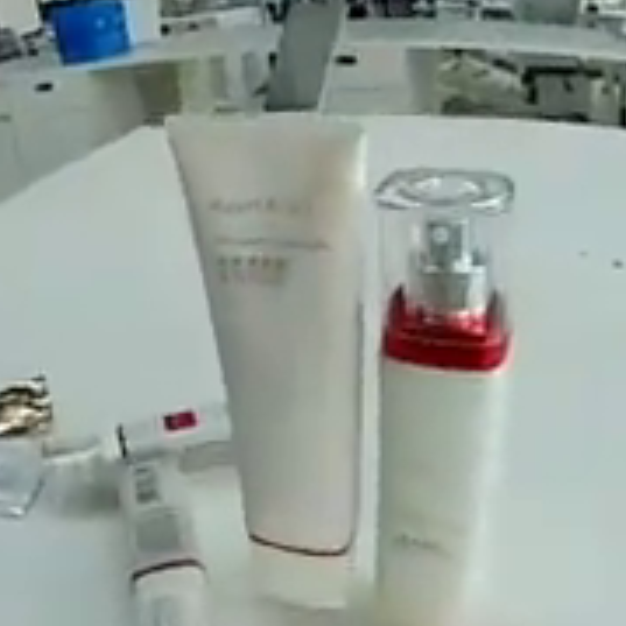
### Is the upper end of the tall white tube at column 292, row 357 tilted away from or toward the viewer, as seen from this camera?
Toward

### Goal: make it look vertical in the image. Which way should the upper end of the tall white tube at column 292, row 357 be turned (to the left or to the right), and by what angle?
Turn it 6° right

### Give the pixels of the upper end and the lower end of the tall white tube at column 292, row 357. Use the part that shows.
column 261, row 107 and column 310, row 609

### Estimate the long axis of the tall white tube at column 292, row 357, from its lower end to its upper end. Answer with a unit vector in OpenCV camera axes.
[-0.08, -0.92, -0.38]

